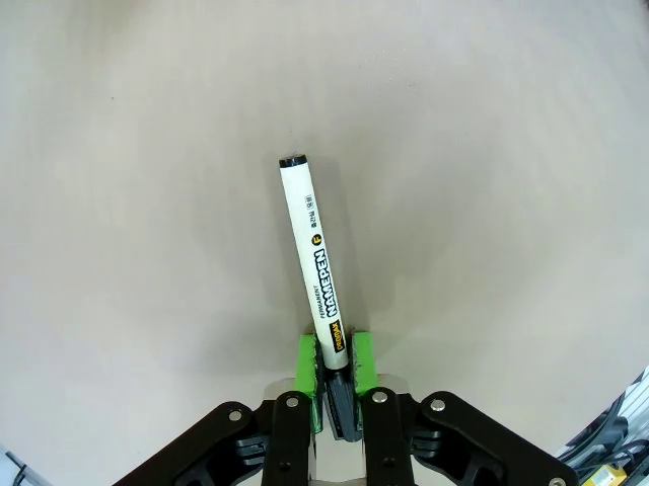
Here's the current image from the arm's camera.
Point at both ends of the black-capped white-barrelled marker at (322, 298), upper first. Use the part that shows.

(295, 155) and (351, 441)

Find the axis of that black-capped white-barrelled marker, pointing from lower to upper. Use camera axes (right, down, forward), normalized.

(-0.17, -0.95, -0.26)

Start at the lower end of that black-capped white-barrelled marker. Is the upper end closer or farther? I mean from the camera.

Closer

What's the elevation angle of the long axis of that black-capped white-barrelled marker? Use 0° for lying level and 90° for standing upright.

4°

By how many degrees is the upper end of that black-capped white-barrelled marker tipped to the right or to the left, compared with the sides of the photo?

11° left

